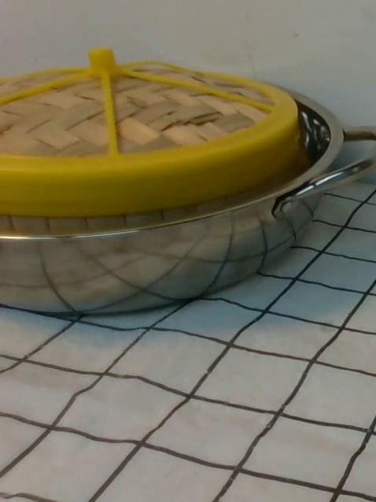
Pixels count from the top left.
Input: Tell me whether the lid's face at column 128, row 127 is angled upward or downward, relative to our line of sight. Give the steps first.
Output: Normal (right, down, forward): x=-0.11, y=-0.87, z=-0.48
Result: Up
